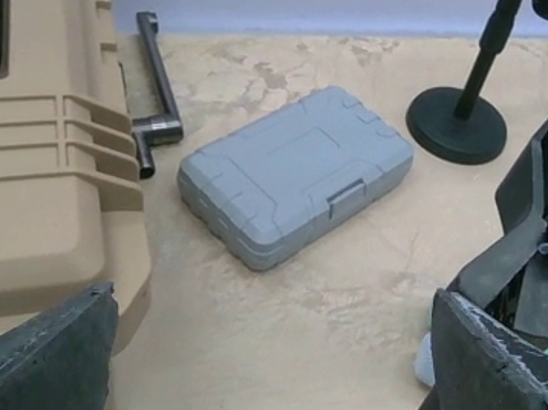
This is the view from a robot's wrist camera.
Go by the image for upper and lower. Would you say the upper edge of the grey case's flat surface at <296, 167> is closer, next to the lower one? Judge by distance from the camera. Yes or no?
no
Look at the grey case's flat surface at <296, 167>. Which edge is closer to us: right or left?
left
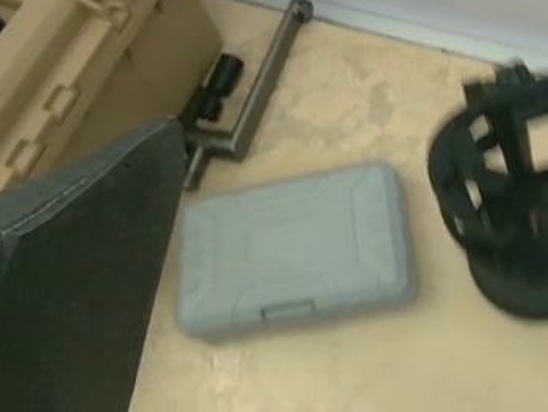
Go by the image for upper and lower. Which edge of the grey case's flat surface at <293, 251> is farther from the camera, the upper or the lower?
upper
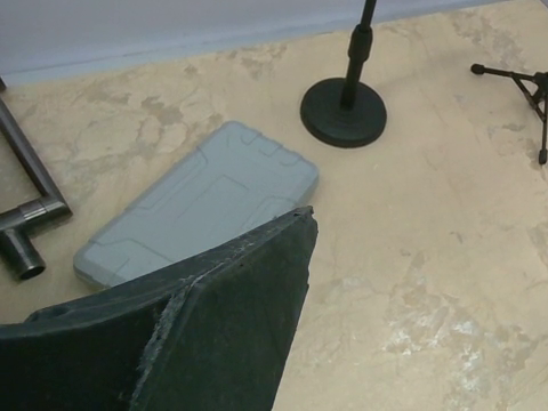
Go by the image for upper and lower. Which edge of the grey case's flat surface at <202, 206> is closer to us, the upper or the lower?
lower
